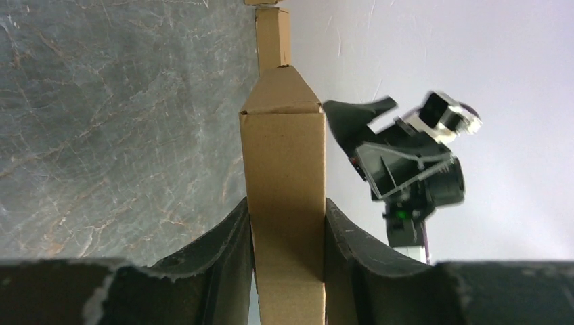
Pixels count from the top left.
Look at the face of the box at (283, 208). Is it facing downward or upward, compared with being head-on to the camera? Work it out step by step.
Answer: Normal (right, down, forward): x=0.01, y=0.35, z=-0.94
Result: downward
